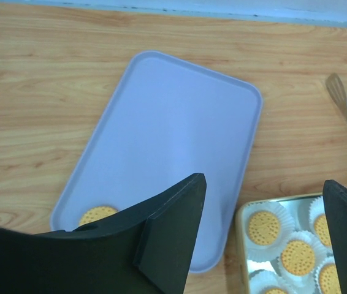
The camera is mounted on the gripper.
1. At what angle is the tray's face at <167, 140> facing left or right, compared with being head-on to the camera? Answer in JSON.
{"direction": "left", "degrees": 5}
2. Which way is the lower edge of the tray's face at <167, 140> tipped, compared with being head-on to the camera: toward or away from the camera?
Toward.
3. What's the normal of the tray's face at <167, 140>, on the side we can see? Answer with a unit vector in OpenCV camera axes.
(-0.06, -0.32, -0.95)
